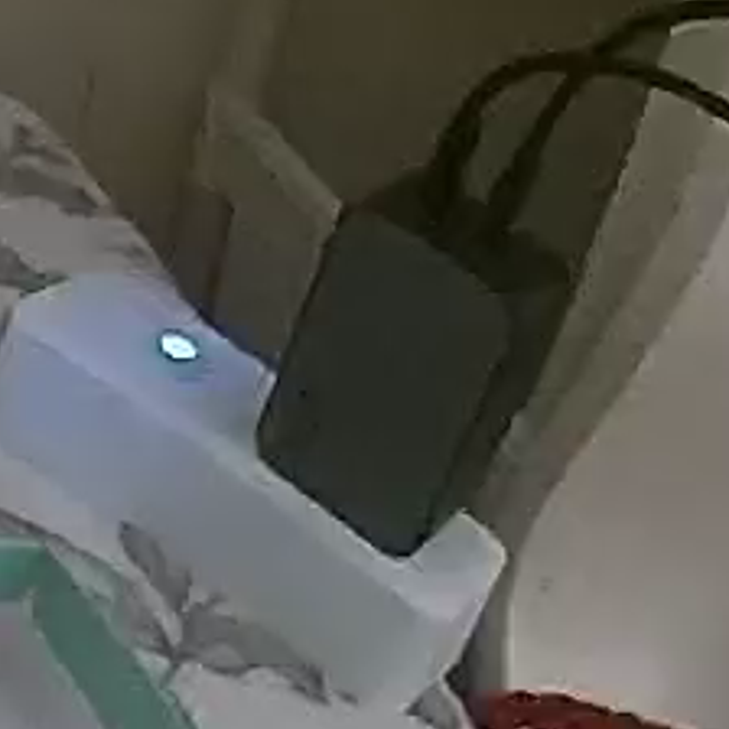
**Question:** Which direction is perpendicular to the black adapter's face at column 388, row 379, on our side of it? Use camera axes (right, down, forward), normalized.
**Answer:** (-0.39, 0.30, -0.87)

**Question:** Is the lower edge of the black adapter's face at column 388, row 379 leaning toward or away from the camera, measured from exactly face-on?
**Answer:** away from the camera

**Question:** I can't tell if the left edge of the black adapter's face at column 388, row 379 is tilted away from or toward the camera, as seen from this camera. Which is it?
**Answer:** away from the camera

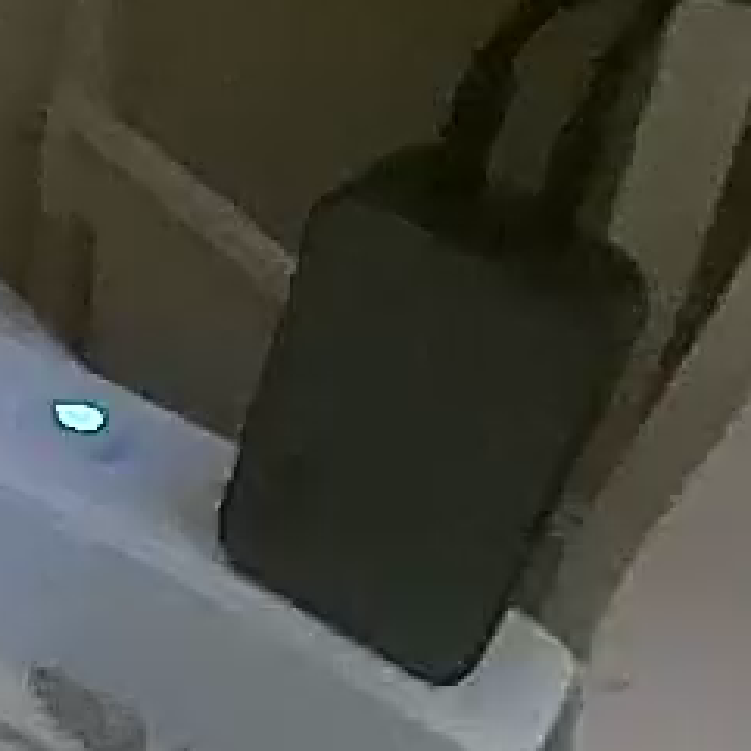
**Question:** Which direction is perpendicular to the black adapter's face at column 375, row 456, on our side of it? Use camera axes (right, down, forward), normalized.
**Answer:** (-0.29, 0.34, -0.89)

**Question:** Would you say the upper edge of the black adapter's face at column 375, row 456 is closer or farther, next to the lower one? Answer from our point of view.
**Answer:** closer

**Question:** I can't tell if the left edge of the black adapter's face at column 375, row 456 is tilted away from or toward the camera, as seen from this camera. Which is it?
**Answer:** away from the camera

